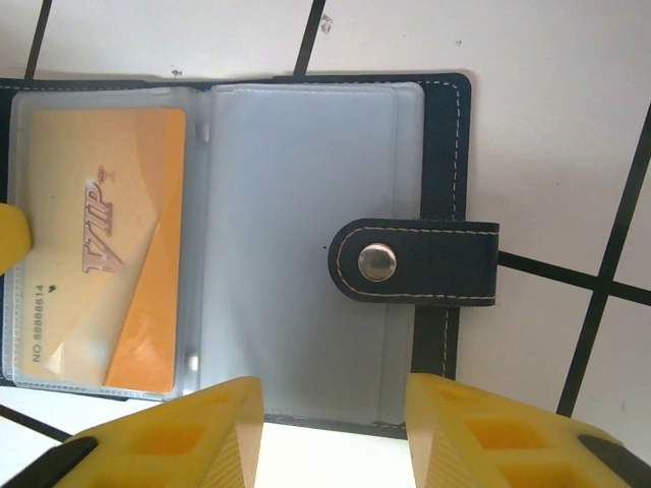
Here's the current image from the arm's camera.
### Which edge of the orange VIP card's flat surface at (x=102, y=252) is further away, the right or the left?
Left.

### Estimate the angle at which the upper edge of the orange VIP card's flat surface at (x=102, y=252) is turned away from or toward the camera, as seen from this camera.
Away by 1°.

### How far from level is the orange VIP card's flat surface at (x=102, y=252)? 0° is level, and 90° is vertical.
5°.

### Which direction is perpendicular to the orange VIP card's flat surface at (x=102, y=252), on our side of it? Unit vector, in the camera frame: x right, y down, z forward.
x=-0.20, y=-0.03, z=-0.98

